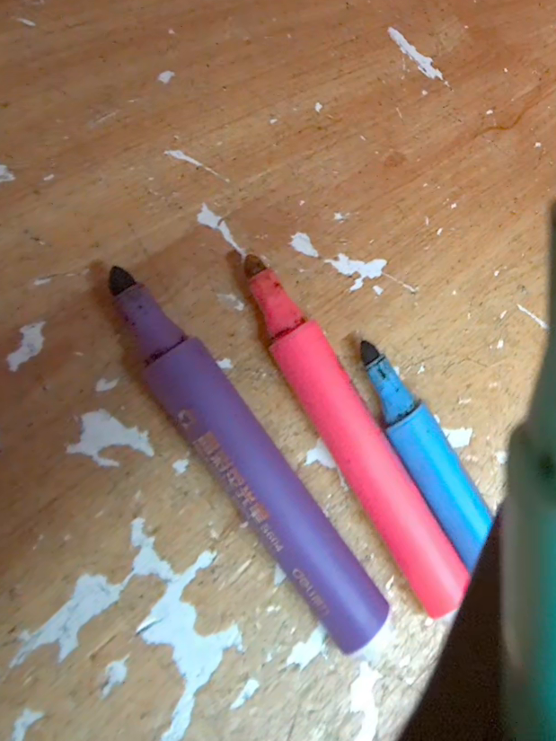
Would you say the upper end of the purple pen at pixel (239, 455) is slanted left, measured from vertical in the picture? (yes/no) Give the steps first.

Ends: upper (106, 271); lower (373, 639)
Result: Yes.

